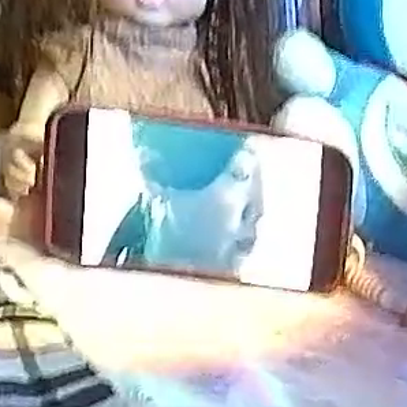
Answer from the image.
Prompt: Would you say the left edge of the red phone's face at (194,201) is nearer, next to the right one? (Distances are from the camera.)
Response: yes

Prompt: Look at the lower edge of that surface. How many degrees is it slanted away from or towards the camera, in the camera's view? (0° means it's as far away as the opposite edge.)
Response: away by 4°

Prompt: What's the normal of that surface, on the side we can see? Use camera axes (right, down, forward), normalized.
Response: [0.37, 0.06, -0.93]

